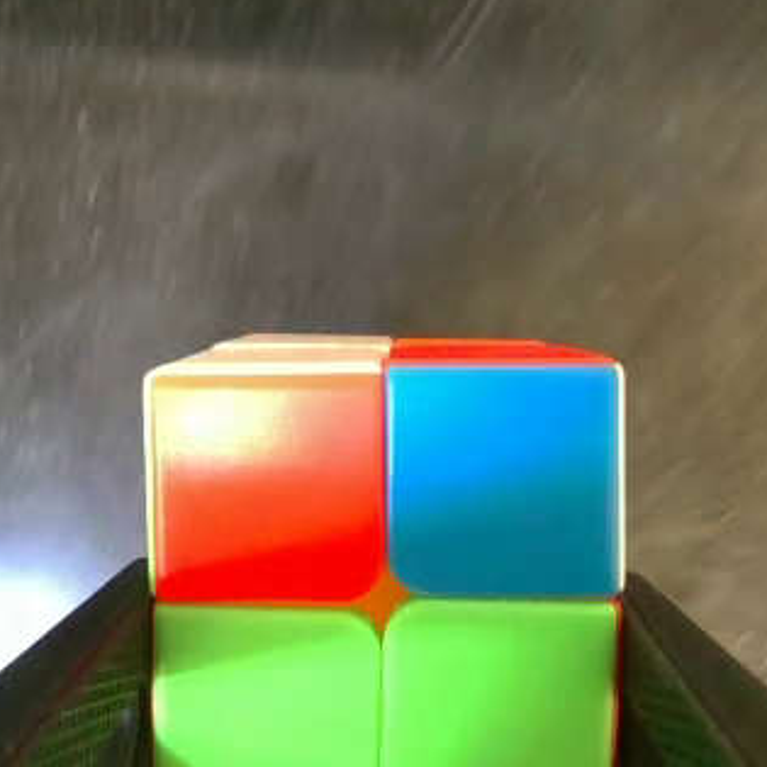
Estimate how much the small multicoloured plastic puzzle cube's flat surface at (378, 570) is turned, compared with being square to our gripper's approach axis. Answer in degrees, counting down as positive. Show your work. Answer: Normal (right, down, forward): x=-0.02, y=0.01, z=-1.00
Fingers: x=0.07, y=-0.61, z=0.79
Result: -37
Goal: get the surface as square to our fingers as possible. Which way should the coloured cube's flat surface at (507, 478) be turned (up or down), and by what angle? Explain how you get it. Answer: Normal (right, down, forward): x=0.00, y=0.06, z=-1.00
Fingers: x=0.07, y=-0.61, z=0.79
Result: Turn it 35 deg down
